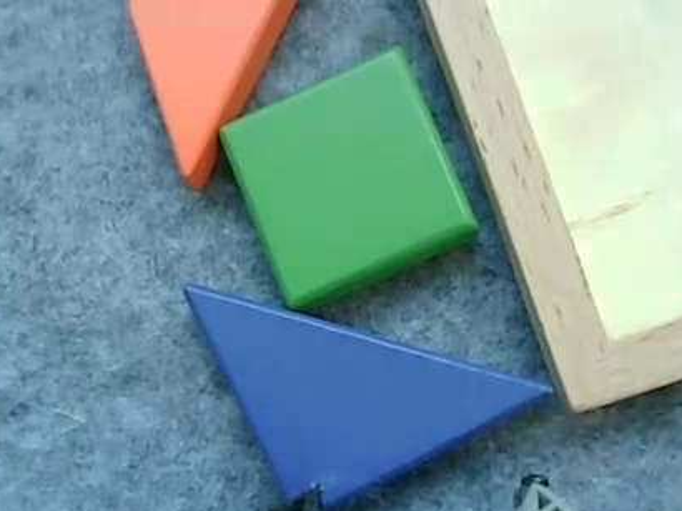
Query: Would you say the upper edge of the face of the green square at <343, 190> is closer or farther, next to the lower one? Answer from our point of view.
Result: farther
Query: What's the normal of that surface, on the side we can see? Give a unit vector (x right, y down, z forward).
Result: x=-0.11, y=-0.28, z=-0.95
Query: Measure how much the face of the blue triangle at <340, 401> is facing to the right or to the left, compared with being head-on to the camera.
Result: to the left by 7 deg
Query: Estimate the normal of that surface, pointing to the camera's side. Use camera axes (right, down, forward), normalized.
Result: x=-0.12, y=-0.26, z=-0.96
